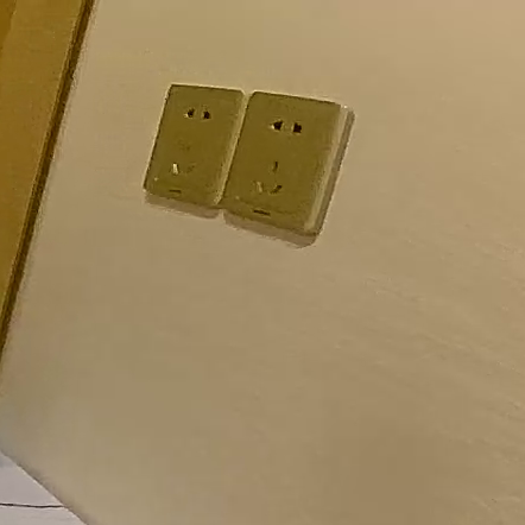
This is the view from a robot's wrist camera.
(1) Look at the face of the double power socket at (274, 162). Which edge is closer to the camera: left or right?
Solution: right
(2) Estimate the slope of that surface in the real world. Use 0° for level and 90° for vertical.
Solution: 89°
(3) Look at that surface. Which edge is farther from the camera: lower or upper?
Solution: upper
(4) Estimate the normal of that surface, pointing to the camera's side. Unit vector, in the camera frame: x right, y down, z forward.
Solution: [-0.69, -0.22, -0.69]
